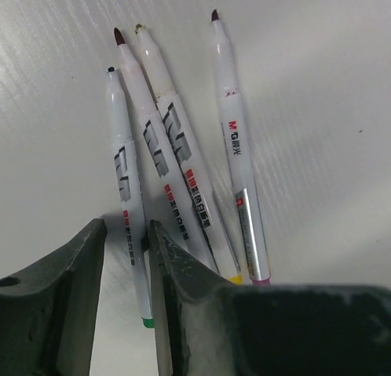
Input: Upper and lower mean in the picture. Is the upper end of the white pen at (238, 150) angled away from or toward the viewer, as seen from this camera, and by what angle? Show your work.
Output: Ends: upper (213, 10); lower (261, 284)
Axis, lower to upper (right, down, forward): (-0.20, -0.93, -0.32)
Result: 16° toward
